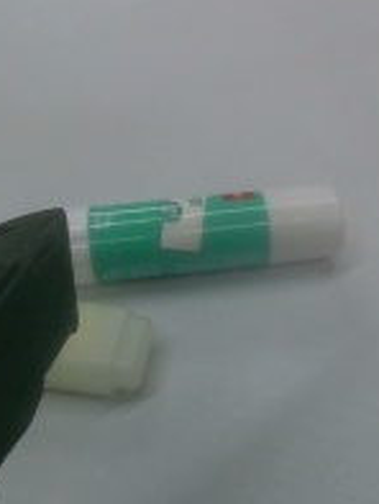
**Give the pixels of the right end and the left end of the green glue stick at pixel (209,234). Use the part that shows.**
(340,217) and (72,252)

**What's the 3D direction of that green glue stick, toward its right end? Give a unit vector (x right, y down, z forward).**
[0.99, -0.13, 0.04]

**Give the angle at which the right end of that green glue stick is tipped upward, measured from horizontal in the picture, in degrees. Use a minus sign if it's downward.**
7

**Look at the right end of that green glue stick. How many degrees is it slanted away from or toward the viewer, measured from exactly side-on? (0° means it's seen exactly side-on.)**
5 deg away from the viewer

